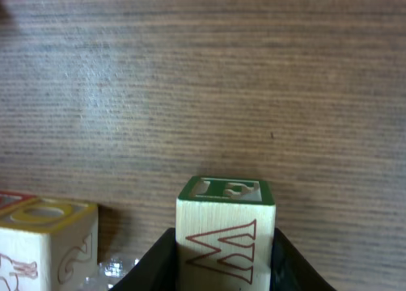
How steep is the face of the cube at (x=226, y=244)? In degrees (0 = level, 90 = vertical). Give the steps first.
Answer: Normal (right, down, forward): (-0.13, 0.14, -0.98)
Up: (-0.18, 0.13, -0.97)
Result: 3 degrees
